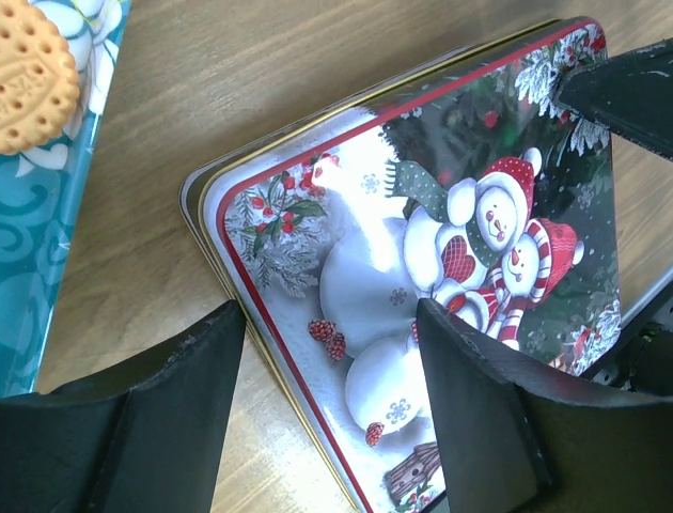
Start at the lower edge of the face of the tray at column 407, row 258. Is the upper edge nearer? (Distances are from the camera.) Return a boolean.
True
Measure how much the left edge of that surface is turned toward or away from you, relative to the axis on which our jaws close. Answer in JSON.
{"direction": "toward", "degrees": 27}
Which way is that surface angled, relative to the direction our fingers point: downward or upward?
Up.
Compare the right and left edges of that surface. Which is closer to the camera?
The left edge.
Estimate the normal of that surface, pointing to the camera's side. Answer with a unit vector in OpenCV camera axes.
[0.46, 0.22, -0.86]
